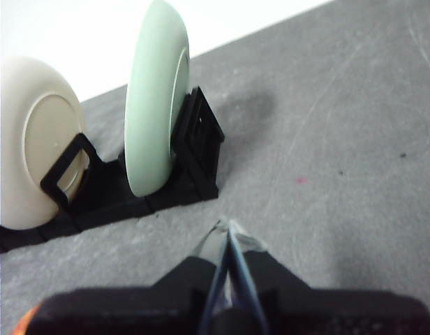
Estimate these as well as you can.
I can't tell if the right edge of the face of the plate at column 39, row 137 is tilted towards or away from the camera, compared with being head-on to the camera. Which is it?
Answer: away from the camera
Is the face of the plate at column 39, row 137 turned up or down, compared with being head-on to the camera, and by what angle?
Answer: down by 2°
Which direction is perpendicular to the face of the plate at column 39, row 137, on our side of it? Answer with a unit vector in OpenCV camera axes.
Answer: x=1.00, y=0.05, z=-0.09
